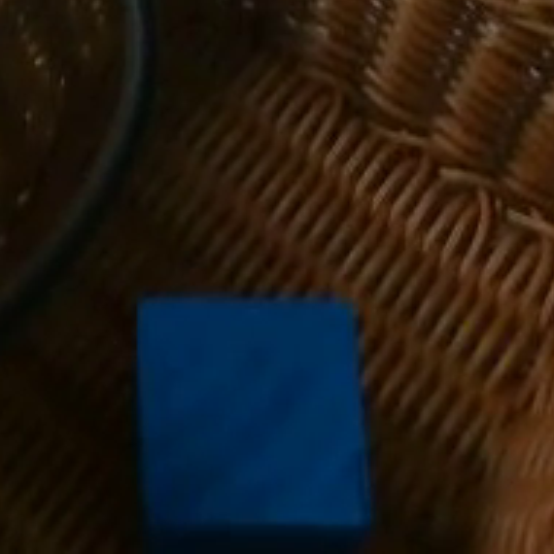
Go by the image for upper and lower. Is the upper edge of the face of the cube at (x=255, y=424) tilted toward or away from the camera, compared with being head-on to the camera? away
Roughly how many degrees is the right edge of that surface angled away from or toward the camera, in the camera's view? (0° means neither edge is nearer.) away by 4 deg
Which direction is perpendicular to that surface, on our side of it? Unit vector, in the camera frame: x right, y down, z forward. (0.08, -0.31, -0.95)
